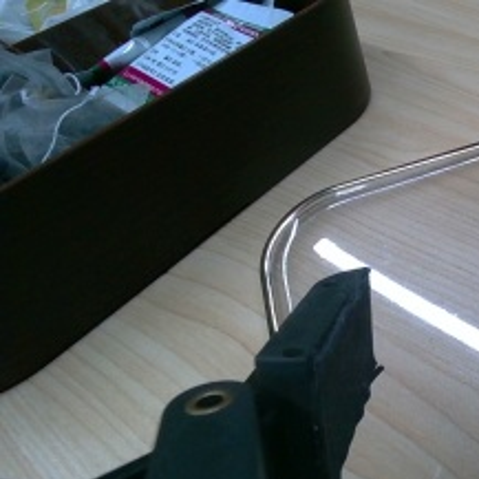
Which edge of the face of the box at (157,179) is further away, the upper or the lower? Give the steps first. Normal (right, down, forward): (0.56, 0.41, -0.72)
Result: the lower edge
